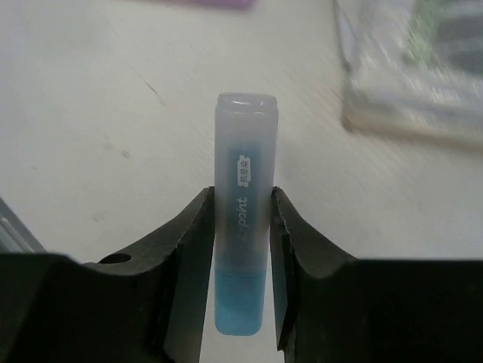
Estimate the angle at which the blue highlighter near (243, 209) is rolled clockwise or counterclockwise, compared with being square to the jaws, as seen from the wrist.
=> 2 deg clockwise
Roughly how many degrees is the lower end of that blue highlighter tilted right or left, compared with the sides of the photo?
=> 2 deg left
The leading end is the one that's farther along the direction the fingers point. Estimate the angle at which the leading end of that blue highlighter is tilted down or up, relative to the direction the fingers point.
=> 61 deg up
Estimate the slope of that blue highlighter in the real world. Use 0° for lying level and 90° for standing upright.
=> 18 deg
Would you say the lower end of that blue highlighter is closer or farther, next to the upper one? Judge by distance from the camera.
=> farther
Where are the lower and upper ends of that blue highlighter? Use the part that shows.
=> (239, 335) and (247, 93)
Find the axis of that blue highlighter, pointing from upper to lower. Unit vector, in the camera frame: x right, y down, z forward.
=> (-0.02, 0.90, 0.44)
